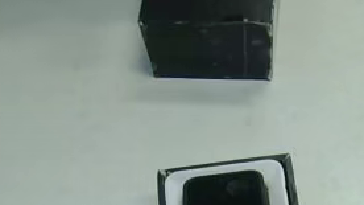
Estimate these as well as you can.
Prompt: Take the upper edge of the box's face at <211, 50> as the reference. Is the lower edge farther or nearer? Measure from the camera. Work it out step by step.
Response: Normal (right, down, forward): x=-0.14, y=0.68, z=-0.72
Result: Farther

